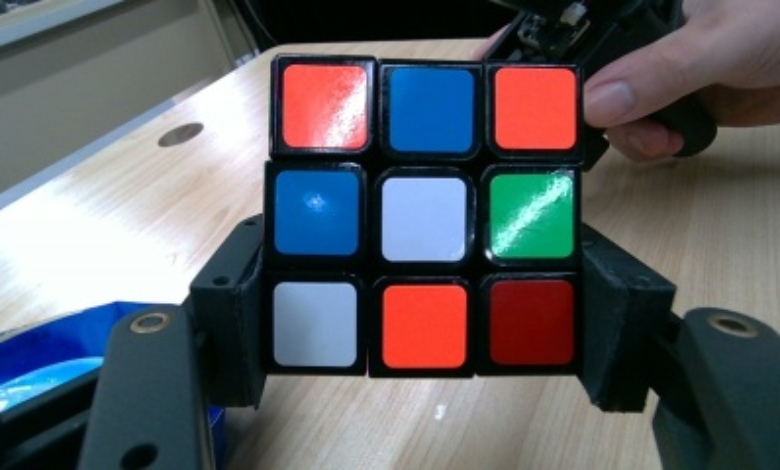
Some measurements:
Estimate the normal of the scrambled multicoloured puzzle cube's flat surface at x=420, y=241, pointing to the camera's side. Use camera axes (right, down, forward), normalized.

x=0.06, y=-0.06, z=-1.00

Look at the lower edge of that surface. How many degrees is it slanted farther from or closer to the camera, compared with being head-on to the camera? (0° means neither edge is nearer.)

closer to the camera by 3 degrees

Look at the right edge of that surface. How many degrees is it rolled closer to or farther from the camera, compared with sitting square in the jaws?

0 degrees

